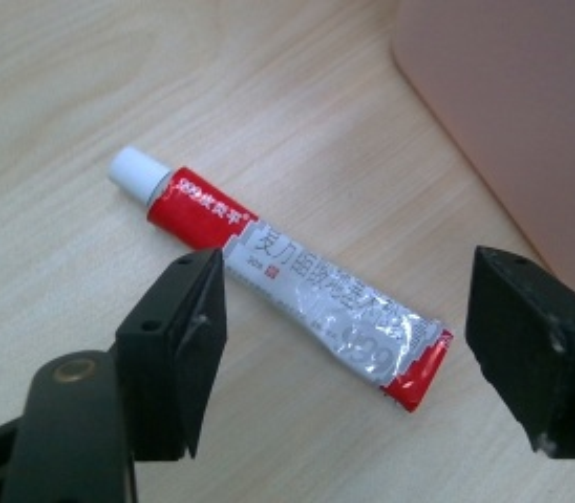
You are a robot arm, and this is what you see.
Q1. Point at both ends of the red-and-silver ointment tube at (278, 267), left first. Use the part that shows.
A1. (118, 155) and (436, 377)

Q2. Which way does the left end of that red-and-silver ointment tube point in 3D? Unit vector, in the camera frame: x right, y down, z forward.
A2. (-0.81, -0.57, -0.12)

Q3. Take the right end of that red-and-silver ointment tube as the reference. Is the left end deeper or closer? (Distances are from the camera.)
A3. closer

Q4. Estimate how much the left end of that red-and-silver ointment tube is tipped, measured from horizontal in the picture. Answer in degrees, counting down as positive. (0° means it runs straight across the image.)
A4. -35

